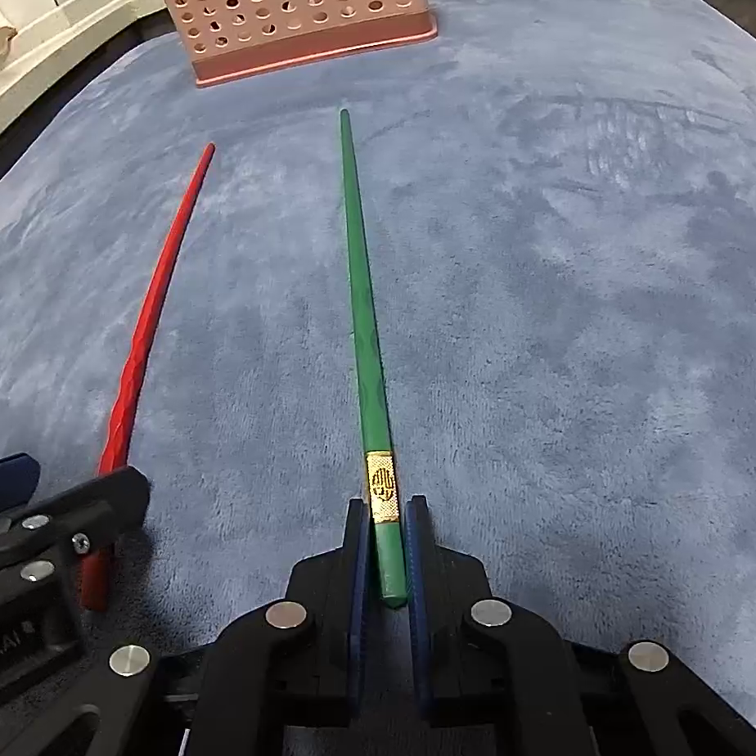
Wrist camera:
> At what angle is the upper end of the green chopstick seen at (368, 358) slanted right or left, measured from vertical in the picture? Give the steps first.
Ends: upper (343, 109); lower (396, 608)
Result: 6 degrees left
